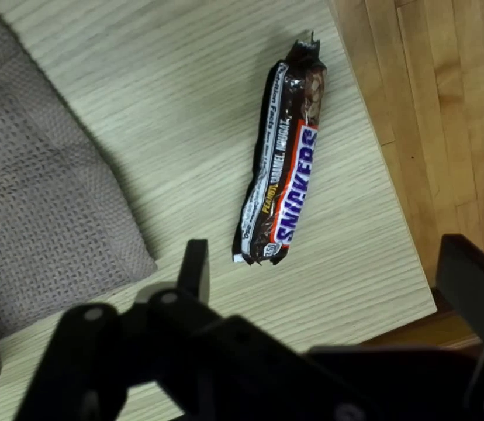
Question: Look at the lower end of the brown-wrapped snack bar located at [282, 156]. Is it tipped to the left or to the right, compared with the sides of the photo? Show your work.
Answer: Ends: lower [258, 266]; upper [308, 38]
Result: left

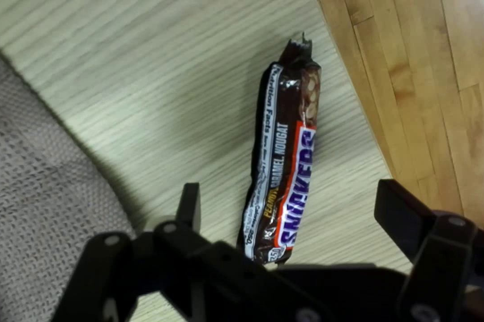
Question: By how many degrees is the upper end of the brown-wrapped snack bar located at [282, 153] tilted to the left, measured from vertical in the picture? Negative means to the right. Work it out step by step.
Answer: Ends: upper [297, 38]; lower [267, 264]
Result: -8

